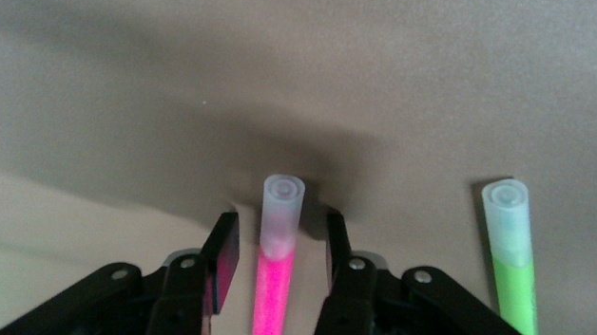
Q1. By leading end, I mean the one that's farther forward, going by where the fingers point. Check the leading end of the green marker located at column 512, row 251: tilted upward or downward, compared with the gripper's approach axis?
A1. down

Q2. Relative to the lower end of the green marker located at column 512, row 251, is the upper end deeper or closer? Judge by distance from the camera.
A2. closer

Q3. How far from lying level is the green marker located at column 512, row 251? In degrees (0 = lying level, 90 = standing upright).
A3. 2°

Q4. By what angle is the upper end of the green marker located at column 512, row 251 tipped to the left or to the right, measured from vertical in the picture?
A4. left by 6°

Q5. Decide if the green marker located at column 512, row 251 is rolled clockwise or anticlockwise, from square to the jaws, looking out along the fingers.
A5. anticlockwise

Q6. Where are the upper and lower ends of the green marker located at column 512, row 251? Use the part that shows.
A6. column 504, row 179 and column 521, row 334

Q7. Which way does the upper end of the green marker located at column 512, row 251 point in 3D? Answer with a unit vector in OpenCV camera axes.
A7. (-0.33, -0.76, -0.55)

